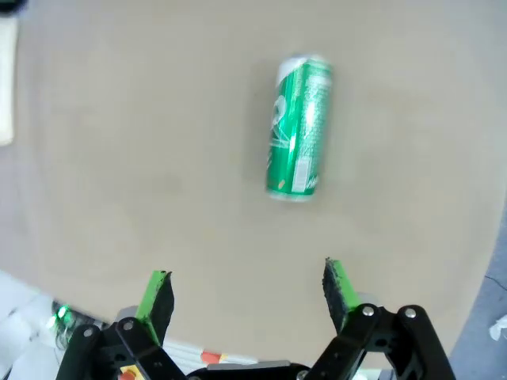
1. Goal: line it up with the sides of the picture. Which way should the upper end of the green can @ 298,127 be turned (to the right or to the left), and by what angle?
turn it 7° left
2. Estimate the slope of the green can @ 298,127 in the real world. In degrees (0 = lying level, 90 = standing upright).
1°
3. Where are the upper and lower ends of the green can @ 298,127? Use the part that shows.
305,54 and 288,200
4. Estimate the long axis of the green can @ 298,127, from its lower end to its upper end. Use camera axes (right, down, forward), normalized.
x=0.10, y=-0.96, z=-0.26
